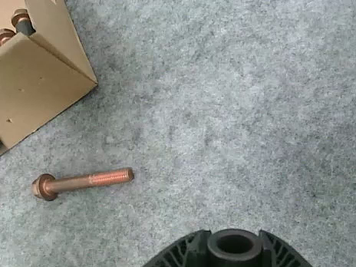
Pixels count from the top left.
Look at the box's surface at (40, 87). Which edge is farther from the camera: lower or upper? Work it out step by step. Normal (right, down, forward): [0.39, 0.78, -0.49]
Result: The lower edge
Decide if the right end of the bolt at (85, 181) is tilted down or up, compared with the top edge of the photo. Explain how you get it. Ends: right (133, 173); left (32, 190)
Result: Up
